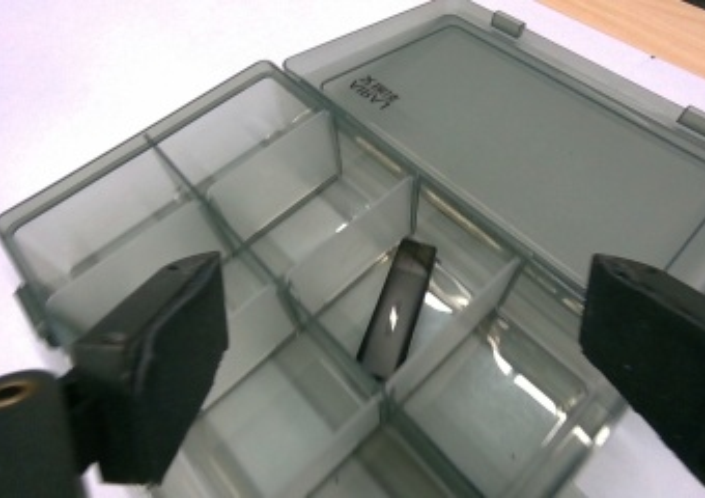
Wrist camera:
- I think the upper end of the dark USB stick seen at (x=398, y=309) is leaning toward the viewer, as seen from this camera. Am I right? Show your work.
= Ends: upper (x=421, y=243); lower (x=373, y=376)
Axis, lower to upper (right, down, forward): x=0.36, y=-0.84, z=0.41
Result: no
